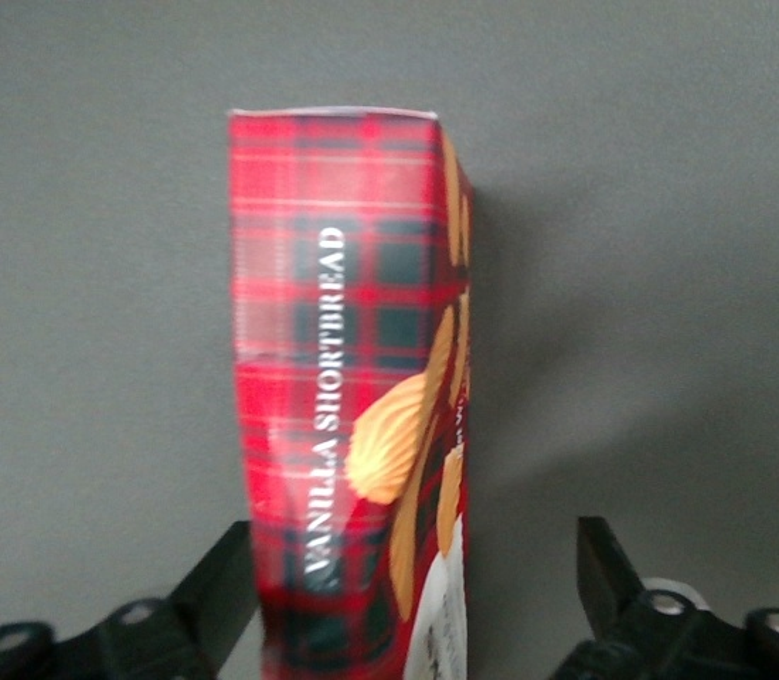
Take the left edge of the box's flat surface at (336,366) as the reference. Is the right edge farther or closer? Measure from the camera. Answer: Closer
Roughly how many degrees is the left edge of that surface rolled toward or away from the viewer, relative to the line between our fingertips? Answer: 0 deg
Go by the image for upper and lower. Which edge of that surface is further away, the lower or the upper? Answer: The lower edge
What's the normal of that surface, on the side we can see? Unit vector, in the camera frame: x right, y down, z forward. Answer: [-0.12, 0.13, -0.98]
